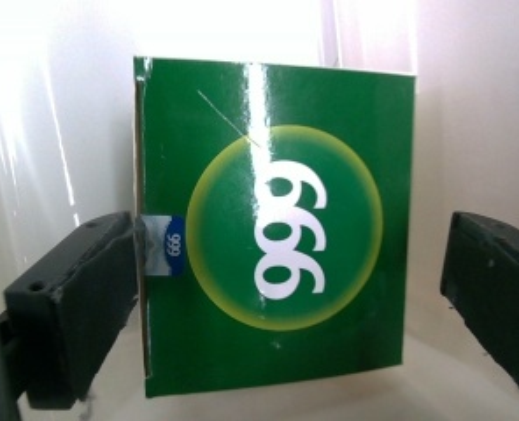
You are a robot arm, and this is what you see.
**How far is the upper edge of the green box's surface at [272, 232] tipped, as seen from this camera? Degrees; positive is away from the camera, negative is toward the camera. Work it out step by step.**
Normal (right, down, forward): [0.21, 0.07, -0.98]
Result: -7

